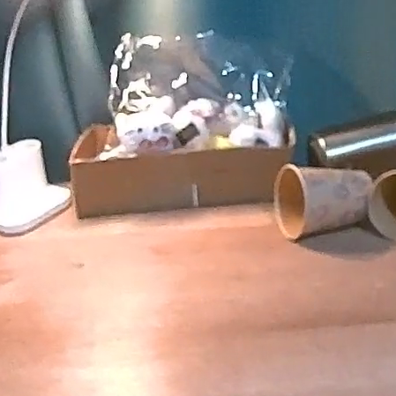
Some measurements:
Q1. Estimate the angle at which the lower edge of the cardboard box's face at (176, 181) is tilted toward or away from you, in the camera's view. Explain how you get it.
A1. Normal (right, down, forward): x=-0.05, y=0.44, z=-0.89
Result: Away from me by 25 degrees

